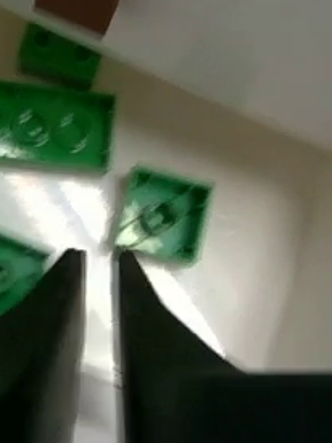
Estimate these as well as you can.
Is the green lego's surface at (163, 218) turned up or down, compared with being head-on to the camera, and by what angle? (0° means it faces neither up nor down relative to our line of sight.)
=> Up by 6 degrees.
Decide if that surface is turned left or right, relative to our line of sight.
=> Right.
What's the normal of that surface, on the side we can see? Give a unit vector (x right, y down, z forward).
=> (0.18, -0.10, -0.98)
